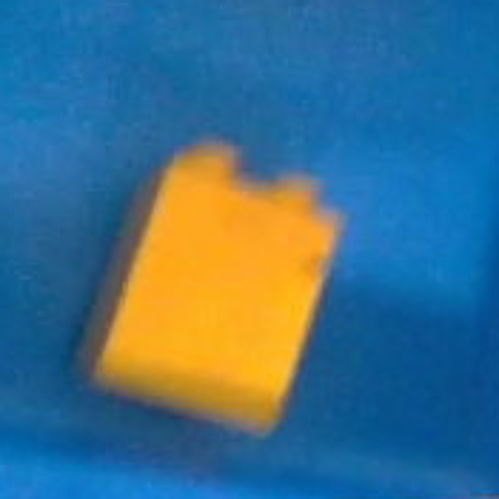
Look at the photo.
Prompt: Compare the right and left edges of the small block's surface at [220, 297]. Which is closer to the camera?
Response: left

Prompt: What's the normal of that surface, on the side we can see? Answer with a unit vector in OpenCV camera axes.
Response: [0.26, -0.07, -0.96]

